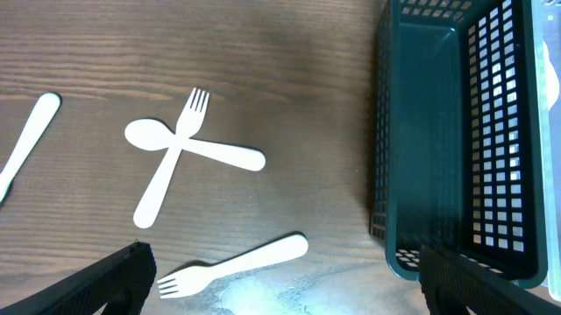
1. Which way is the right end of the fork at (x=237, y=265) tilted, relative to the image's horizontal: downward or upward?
Upward.
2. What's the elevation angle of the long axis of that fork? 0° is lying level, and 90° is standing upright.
0 degrees.
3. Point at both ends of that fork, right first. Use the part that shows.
(x=307, y=241) and (x=159, y=291)
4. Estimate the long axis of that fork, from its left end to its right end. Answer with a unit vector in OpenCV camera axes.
[0.95, -0.30, 0.07]
